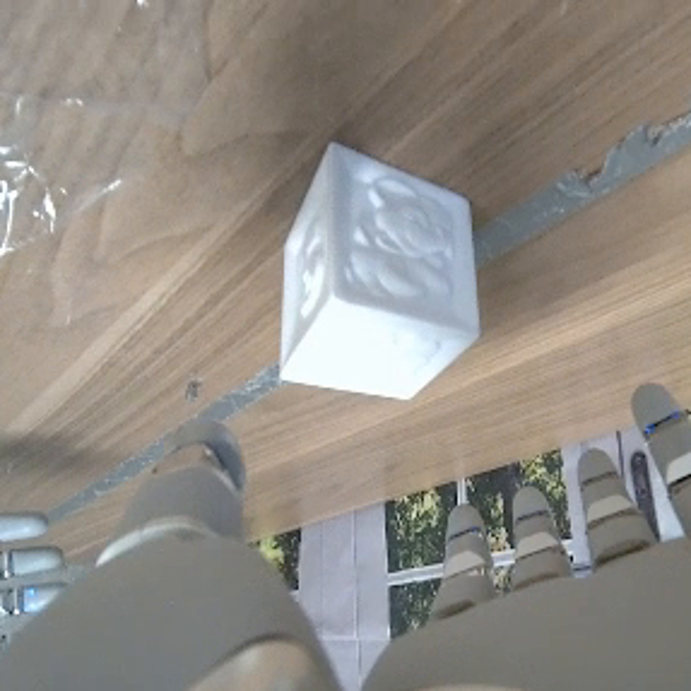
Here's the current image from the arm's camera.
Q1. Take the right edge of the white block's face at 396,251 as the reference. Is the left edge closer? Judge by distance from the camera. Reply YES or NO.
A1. YES

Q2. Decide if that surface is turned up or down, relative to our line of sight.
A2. Up

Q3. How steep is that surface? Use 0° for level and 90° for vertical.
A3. 88 degrees

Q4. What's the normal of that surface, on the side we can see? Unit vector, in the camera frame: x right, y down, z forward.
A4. [0.35, -0.41, -0.84]

